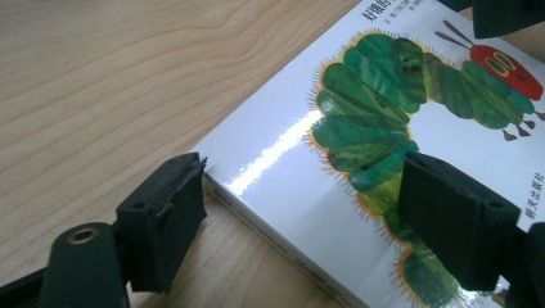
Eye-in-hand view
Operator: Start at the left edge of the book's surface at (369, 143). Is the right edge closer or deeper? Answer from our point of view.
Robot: deeper
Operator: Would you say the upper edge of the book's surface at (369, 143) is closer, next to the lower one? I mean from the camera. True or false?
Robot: false
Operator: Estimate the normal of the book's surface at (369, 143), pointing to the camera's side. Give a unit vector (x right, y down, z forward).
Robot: x=0.17, y=-0.46, z=-0.87
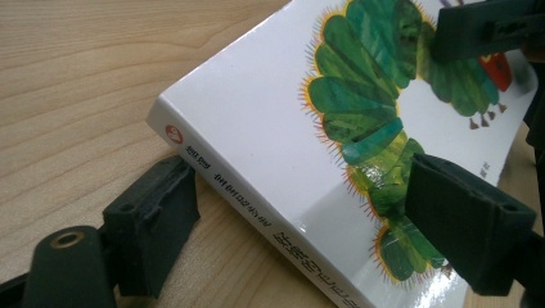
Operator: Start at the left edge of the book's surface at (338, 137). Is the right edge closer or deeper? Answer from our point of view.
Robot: deeper
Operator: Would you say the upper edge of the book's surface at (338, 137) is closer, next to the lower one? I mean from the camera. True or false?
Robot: false
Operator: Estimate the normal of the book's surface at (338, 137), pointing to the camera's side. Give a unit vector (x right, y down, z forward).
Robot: x=0.44, y=-0.22, z=-0.87
